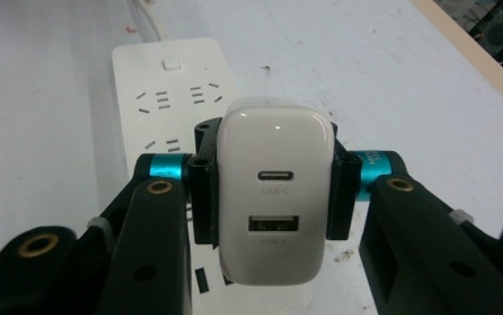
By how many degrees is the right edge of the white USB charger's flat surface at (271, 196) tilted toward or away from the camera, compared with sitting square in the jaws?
Toward the camera by 1°
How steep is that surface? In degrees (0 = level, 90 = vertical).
41°
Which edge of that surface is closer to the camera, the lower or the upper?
The upper edge
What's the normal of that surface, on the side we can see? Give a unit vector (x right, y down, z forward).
(0.03, 0.19, -0.98)
